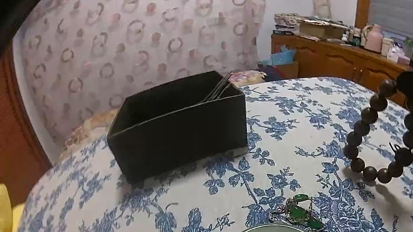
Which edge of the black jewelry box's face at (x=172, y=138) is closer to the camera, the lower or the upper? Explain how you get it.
Normal (right, down, forward): [0.20, 0.38, -0.90]
Result: Upper.
